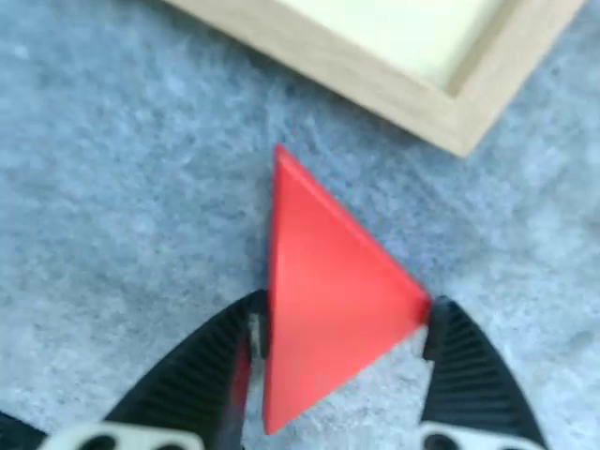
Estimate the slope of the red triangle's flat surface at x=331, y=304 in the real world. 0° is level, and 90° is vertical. 9 degrees
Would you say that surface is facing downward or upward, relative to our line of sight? Downward
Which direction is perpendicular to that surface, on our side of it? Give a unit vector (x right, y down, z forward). x=0.04, y=0.41, z=-0.91
